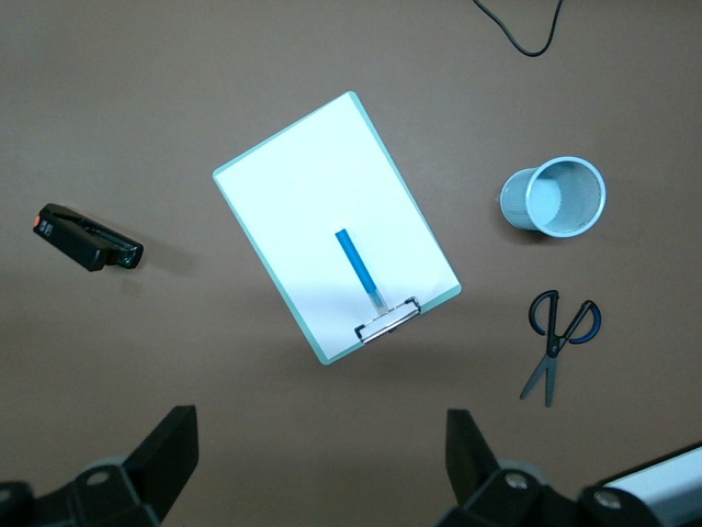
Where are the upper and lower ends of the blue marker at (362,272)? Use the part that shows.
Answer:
(339,230) and (384,313)
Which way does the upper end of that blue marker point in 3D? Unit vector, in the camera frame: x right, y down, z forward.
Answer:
[-0.47, -0.87, -0.13]
